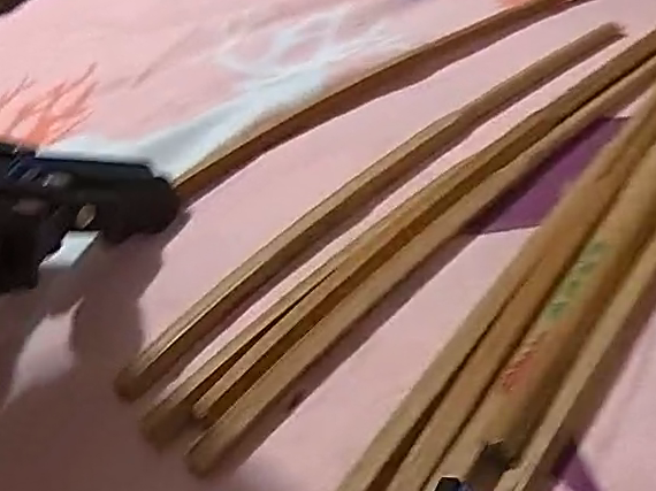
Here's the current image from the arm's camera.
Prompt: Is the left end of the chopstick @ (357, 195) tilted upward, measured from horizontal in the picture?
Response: no

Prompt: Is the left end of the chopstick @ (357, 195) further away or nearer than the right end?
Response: nearer

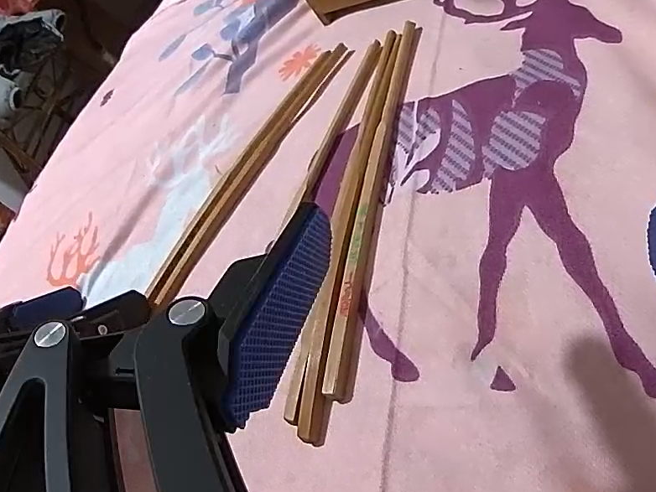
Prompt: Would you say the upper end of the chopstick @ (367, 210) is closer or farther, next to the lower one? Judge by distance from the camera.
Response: farther

